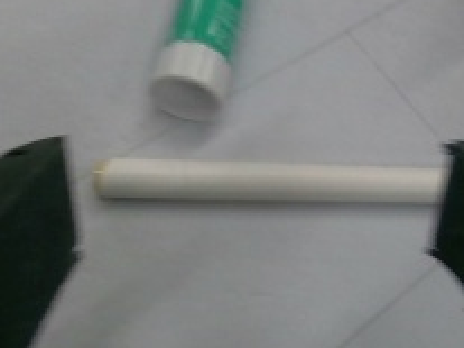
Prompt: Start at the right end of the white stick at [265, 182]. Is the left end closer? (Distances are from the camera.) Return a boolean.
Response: True

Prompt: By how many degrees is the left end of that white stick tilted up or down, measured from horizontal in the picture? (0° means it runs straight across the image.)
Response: Up by 1°

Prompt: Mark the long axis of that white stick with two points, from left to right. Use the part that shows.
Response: [95, 178] and [444, 187]

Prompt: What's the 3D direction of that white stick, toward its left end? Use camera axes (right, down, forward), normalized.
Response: (-0.99, -0.03, -0.17)

